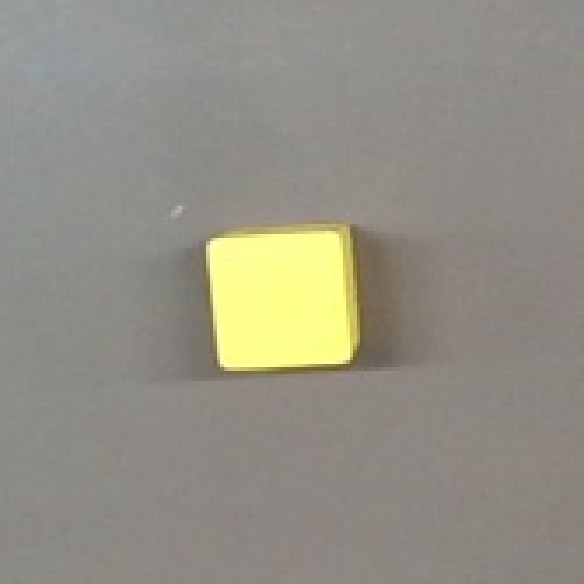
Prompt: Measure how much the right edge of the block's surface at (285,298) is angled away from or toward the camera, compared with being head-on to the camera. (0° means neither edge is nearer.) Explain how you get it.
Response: Normal (right, down, forward): [-0.08, 0.08, -0.99]
Result: toward by 5°

